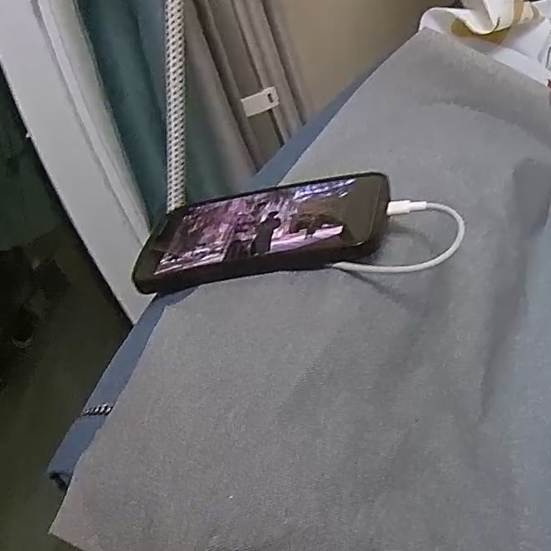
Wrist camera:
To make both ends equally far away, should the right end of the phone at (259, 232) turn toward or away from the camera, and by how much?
Turn it 18° away from the camera
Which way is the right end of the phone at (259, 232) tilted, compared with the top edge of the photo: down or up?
Up
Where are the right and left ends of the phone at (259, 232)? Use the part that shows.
(391, 206) and (130, 266)
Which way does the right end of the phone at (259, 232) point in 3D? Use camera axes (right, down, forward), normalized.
[0.95, -0.17, -0.28]
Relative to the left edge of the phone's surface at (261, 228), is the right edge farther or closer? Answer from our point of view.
Closer
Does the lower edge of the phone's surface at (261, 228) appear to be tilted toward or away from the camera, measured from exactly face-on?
Toward
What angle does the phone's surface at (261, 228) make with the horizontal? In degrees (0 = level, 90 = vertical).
9°
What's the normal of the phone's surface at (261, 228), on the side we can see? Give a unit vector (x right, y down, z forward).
[-0.30, -0.76, -0.58]
